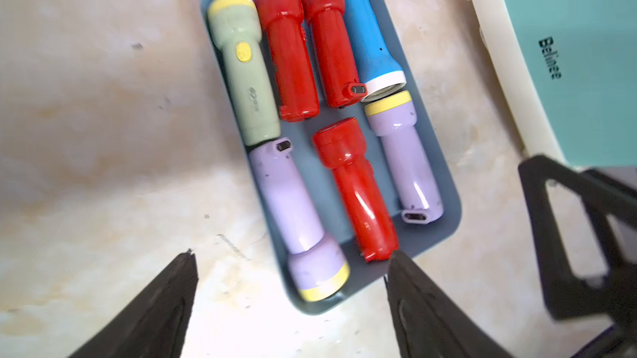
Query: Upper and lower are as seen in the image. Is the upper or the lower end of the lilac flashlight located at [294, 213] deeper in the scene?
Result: lower
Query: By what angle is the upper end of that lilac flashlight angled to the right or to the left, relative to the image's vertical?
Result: left by 23°
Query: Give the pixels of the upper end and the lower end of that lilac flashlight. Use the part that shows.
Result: [264, 143] and [329, 296]
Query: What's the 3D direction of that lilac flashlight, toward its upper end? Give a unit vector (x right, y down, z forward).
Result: [-0.42, -0.90, -0.10]
